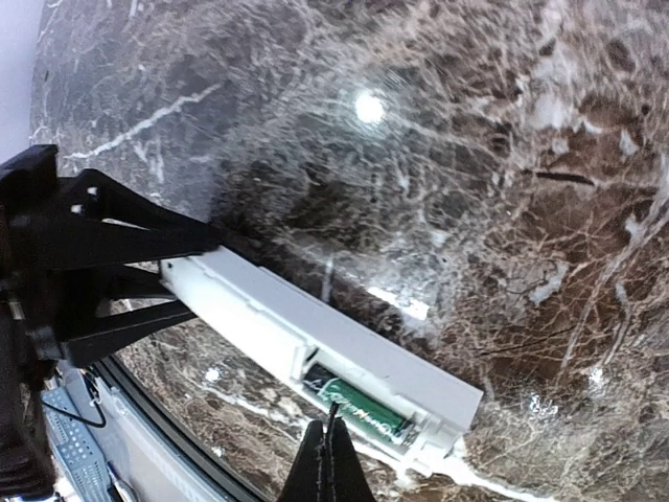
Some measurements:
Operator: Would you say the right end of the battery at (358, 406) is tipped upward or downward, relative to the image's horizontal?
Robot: Down
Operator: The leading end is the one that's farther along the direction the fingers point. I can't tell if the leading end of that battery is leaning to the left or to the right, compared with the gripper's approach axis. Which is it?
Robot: Left
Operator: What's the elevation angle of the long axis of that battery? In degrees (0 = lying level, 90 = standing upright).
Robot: 0 degrees
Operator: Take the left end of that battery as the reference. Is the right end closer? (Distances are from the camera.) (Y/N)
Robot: Y
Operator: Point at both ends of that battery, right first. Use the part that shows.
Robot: (410, 439) and (307, 372)
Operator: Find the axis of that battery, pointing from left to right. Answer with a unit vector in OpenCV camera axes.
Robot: x=0.80, y=0.42, z=-0.42
